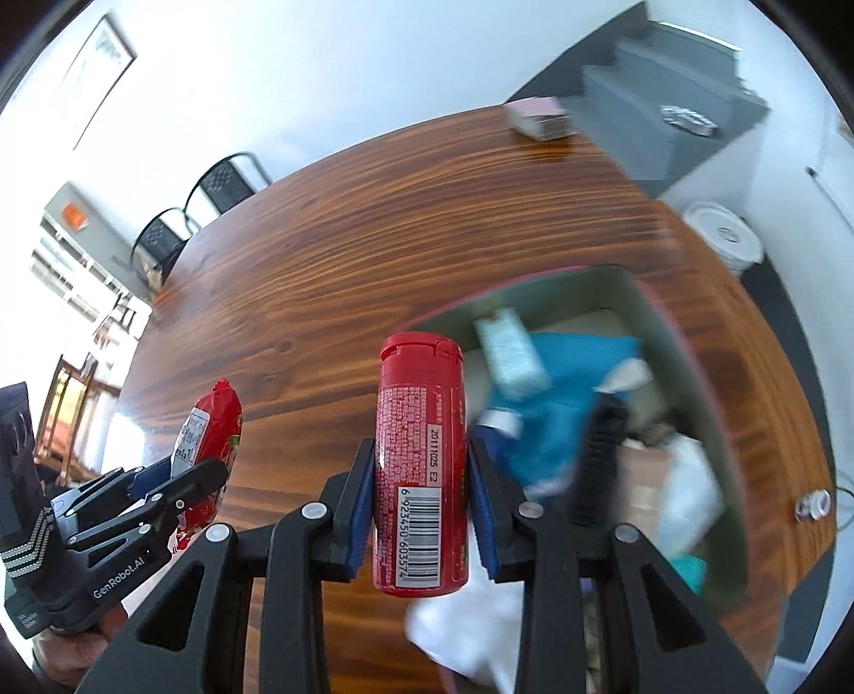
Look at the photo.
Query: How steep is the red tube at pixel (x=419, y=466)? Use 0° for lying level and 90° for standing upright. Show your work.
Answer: Ends: lower (x=423, y=597); upper (x=416, y=332)
Axis, upper to lower (right, down, forward): (0.03, 0.89, -0.45)
Up: (-0.30, -0.51, -0.81)
Result: 6°
